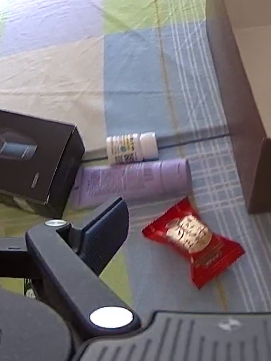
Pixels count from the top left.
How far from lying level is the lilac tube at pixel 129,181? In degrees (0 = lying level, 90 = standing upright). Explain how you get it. Ends: right 190,176; left 68,186
Axis, left to right (right, down, forward): (0.93, -0.09, -0.35)
Up: (-0.14, -0.47, -0.87)
Result: 13°
